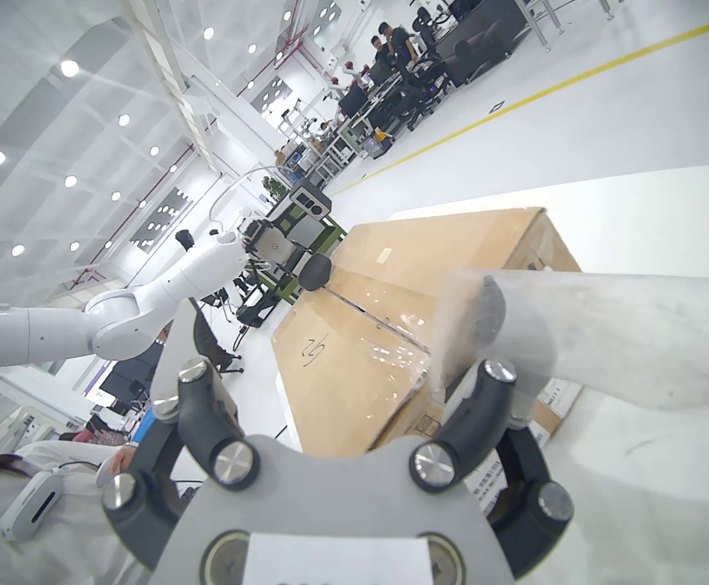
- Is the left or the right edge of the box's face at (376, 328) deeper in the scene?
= left
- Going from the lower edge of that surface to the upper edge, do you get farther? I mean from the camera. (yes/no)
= yes
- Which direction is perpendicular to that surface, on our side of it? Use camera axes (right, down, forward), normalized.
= x=-0.72, y=-0.56, z=-0.42
